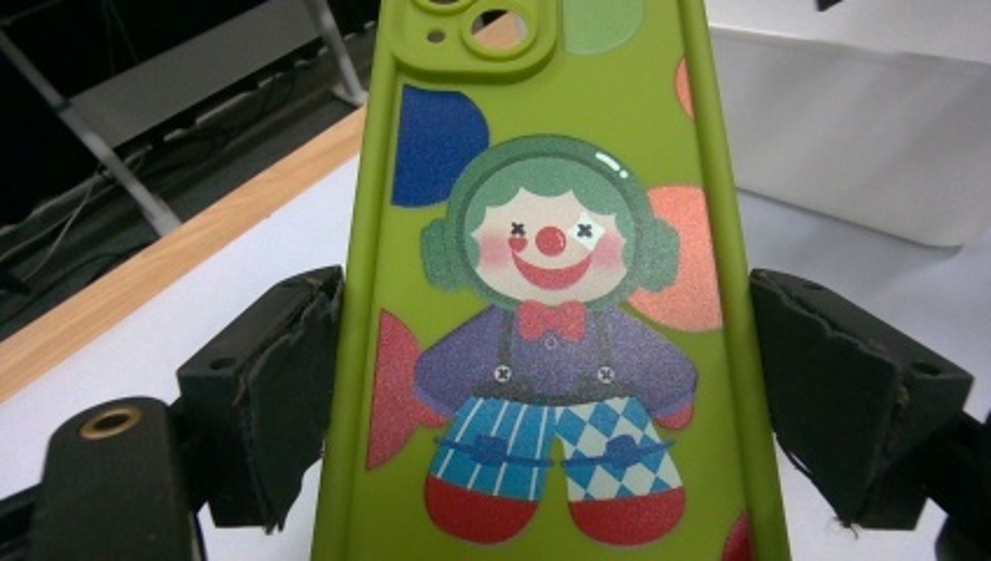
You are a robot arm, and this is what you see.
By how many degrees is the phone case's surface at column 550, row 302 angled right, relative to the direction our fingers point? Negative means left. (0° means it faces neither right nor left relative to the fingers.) 1
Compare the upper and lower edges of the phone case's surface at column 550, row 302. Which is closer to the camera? Lower
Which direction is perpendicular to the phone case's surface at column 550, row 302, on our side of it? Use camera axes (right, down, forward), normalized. [0.01, -0.32, -0.95]
